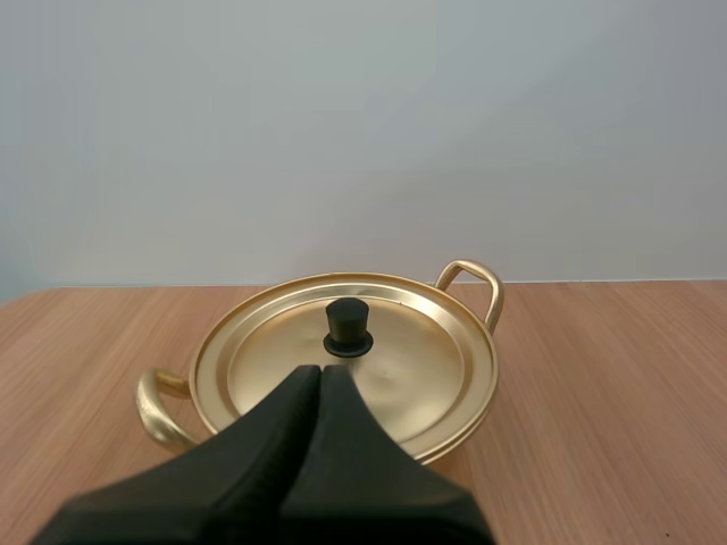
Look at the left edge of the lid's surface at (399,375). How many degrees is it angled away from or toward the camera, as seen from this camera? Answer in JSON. {"direction": "toward", "degrees": 3}
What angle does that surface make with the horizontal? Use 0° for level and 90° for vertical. 2 degrees.
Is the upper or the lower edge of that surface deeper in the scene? Upper.
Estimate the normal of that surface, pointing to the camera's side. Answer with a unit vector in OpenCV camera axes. (0.00, -0.89, -0.46)
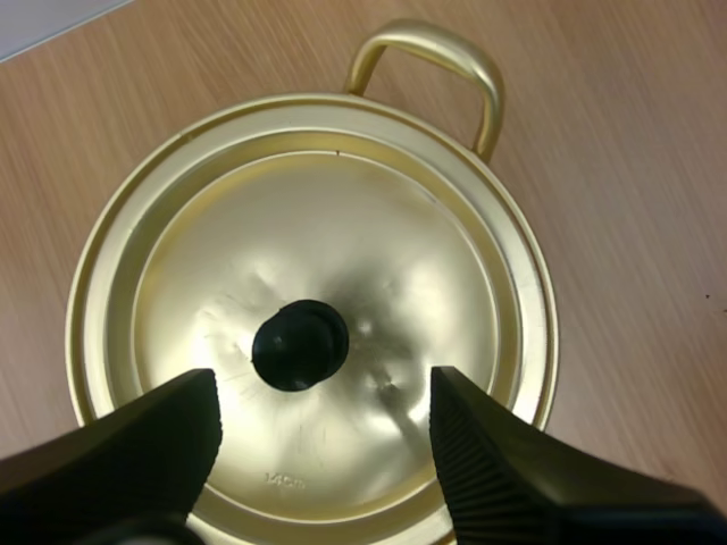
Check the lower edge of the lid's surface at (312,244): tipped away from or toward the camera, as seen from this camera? Toward.
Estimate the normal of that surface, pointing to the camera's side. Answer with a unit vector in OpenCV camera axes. (-0.09, -0.08, -0.99)
